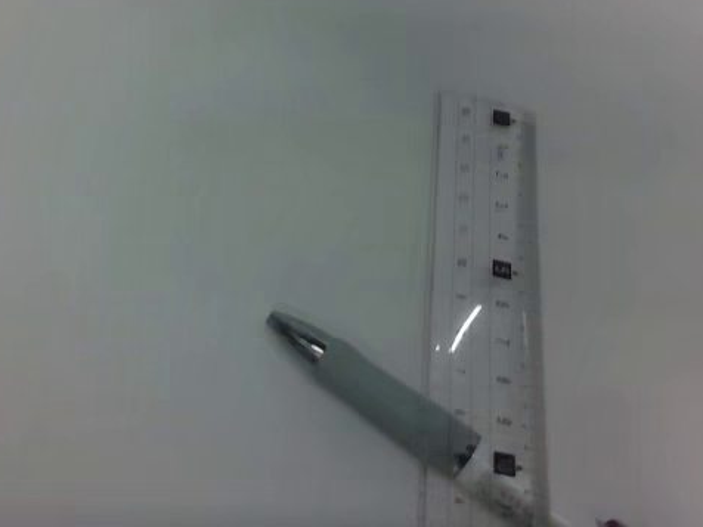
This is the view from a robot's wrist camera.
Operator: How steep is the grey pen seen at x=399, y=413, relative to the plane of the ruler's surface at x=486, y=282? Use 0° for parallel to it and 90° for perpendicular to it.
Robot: 2 deg
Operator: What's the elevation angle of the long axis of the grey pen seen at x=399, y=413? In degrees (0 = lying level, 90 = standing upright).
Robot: 1 deg
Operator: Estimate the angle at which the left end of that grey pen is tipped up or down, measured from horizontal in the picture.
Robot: up by 38 deg
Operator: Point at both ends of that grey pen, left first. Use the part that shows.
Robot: x=270, y=313 and x=542, y=524
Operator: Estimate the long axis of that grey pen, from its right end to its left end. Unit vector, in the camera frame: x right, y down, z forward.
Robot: [-0.80, -0.59, 0.06]
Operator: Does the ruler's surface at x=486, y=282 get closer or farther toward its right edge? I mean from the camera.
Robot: farther
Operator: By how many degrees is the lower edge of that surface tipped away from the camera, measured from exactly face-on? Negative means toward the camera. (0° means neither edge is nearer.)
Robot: -23
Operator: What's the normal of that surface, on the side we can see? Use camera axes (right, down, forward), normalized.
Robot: [0.18, -0.38, -0.91]
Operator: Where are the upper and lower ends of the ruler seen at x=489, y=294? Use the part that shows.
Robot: x=480, y=91 and x=501, y=512
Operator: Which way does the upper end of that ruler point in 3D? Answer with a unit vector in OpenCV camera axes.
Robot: [0.04, -0.92, 0.40]
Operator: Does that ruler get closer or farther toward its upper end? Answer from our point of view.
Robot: farther
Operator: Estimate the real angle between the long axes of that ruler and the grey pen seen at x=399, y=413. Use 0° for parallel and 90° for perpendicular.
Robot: 57 deg
